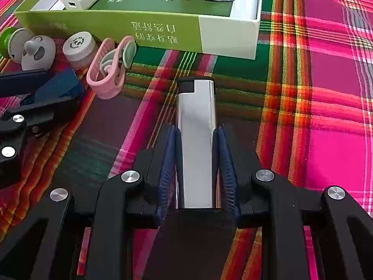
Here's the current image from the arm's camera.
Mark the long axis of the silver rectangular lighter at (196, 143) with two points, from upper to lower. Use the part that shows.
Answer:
(196, 77) and (195, 209)
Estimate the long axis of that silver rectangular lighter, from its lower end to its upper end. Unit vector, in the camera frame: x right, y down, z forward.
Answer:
x=0.02, y=-0.93, z=0.38
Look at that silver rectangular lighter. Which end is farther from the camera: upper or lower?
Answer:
upper
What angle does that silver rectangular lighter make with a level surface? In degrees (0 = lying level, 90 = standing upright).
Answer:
0°
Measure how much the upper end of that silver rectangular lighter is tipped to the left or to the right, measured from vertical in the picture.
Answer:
0°
